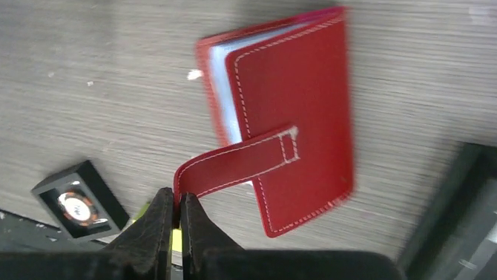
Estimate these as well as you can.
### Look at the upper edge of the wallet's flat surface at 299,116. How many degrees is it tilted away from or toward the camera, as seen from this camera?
12° toward

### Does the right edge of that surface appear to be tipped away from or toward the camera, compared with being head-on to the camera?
Away

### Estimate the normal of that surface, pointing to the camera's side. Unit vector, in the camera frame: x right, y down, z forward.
x=0.54, y=0.21, z=-0.82

